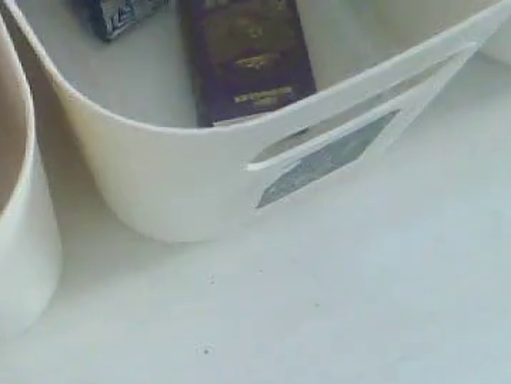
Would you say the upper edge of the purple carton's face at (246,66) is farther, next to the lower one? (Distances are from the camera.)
yes

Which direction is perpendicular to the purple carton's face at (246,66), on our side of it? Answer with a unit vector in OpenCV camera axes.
(0.07, -0.42, -0.90)

